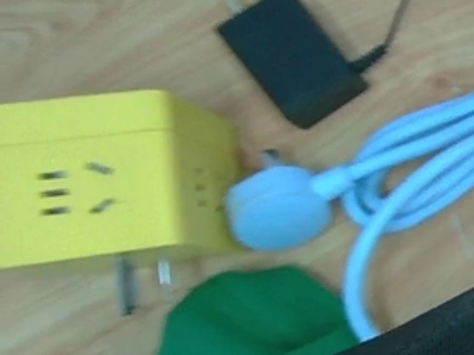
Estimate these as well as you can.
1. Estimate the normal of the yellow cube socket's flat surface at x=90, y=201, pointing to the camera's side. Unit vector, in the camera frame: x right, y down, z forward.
(-0.37, -0.14, -0.92)
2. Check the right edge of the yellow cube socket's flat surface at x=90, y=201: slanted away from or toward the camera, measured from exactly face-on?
toward the camera
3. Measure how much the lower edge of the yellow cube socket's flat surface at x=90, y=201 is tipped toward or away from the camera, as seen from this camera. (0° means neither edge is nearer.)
7° toward the camera
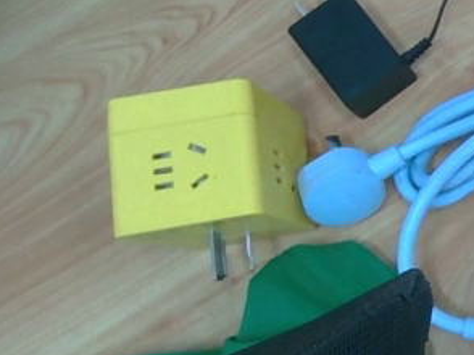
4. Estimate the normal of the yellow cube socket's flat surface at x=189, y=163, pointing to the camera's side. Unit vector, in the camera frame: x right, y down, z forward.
(-0.44, -0.17, -0.88)
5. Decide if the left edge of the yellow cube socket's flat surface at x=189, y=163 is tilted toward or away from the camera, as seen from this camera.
away from the camera
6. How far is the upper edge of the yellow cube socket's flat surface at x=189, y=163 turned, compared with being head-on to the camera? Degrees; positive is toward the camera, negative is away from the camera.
-13
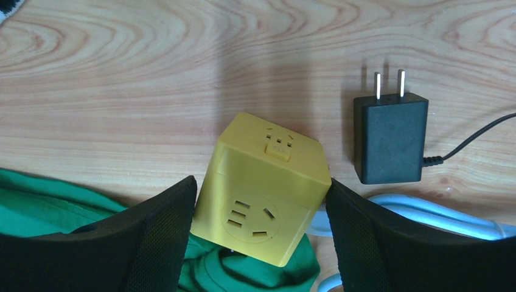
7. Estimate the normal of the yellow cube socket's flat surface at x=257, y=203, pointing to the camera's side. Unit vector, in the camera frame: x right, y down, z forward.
(-0.10, 0.32, -0.94)
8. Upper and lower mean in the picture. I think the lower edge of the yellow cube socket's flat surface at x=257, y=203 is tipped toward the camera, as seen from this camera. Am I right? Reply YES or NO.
NO
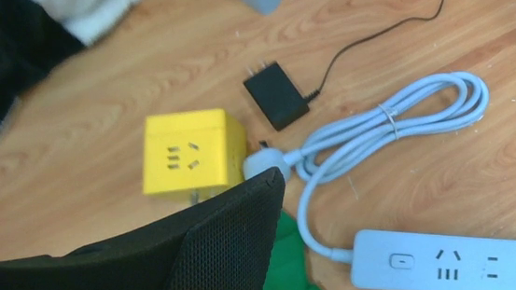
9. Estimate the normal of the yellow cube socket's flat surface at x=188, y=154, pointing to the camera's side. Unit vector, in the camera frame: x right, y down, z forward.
(-0.26, -0.23, -0.94)
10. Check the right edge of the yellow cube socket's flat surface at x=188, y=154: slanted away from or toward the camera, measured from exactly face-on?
toward the camera
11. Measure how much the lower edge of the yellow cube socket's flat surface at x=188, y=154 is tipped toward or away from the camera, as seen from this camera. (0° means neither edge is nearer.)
13° toward the camera
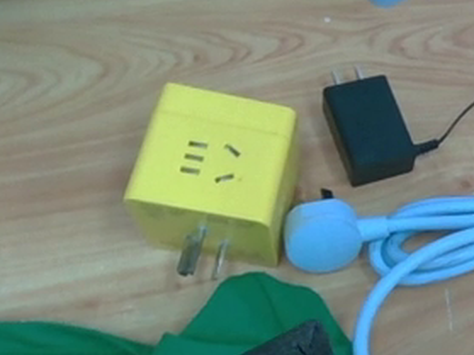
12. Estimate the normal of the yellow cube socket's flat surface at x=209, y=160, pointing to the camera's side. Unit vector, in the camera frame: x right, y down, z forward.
(-0.08, -0.42, -0.91)
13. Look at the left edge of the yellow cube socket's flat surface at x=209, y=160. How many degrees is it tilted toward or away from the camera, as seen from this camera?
7° away from the camera
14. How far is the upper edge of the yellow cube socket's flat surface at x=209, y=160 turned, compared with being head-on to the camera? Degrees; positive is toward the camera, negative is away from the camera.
-26
